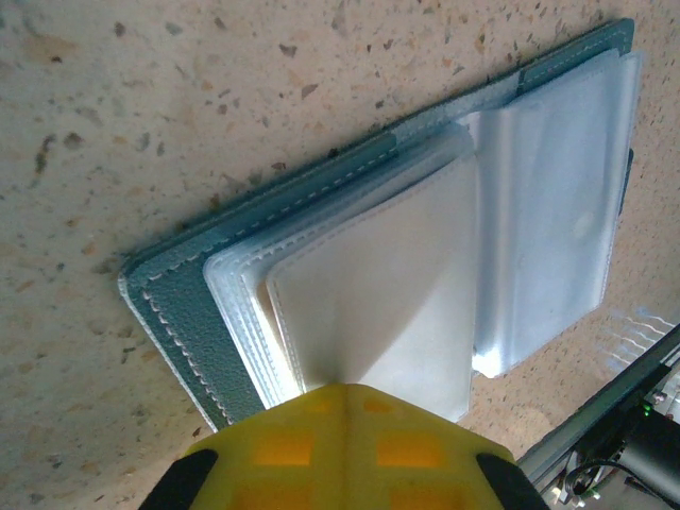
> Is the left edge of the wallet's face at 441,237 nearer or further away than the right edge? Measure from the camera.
nearer
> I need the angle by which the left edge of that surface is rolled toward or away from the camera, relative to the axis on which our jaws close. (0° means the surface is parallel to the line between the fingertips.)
36 deg toward the camera
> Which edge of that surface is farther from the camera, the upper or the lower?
the lower edge
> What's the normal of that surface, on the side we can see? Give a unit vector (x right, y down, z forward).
(0.57, 0.34, -0.75)
